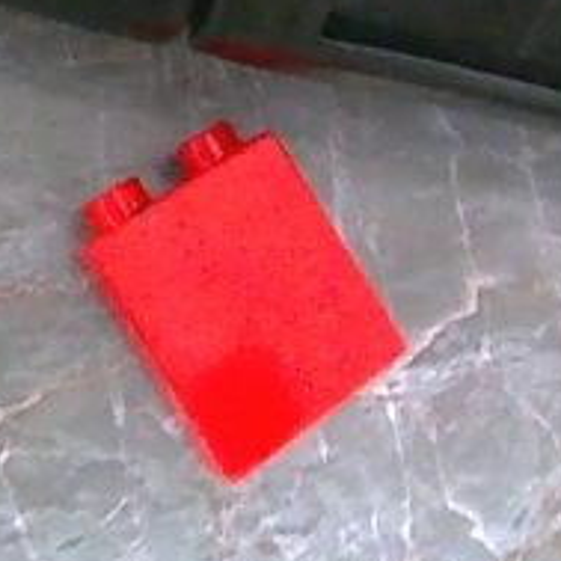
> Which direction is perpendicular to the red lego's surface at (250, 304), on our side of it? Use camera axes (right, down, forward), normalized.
x=0.28, y=-0.03, z=-0.96
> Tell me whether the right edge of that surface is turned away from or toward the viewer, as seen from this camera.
away from the viewer
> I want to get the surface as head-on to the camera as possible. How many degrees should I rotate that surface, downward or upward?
turn it 1° downward
